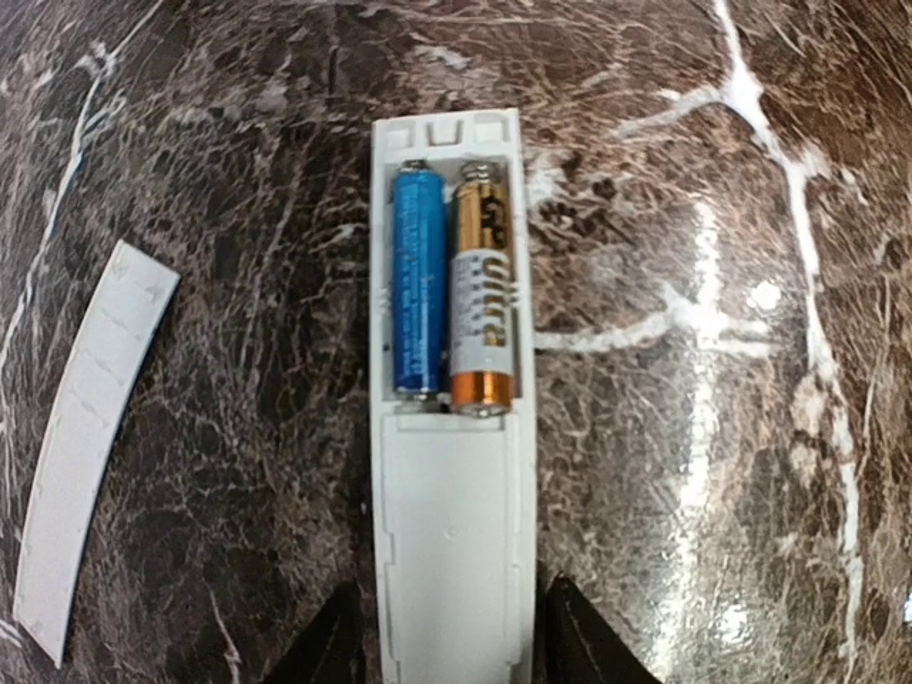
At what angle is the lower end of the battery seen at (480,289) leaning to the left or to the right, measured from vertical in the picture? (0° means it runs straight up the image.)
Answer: 1° to the left
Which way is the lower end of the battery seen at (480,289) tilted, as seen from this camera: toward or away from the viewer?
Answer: toward the viewer
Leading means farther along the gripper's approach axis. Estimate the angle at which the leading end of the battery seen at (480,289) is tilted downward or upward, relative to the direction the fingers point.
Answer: 53° upward
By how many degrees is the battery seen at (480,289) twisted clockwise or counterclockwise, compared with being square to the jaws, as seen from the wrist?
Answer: 3° clockwise
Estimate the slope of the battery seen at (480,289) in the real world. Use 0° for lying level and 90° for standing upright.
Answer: 7°
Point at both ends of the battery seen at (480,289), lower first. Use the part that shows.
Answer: (478,416) and (481,161)
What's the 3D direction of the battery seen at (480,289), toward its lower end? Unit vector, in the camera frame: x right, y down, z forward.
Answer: x=-0.03, y=0.97, z=-0.23
